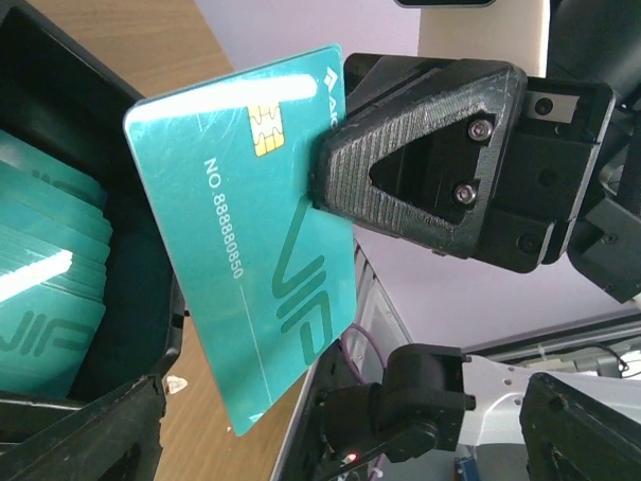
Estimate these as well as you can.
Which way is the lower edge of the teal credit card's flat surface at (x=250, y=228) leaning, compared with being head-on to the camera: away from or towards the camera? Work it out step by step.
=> Normal (right, down, forward): (0.75, 0.29, -0.59)
Result: away
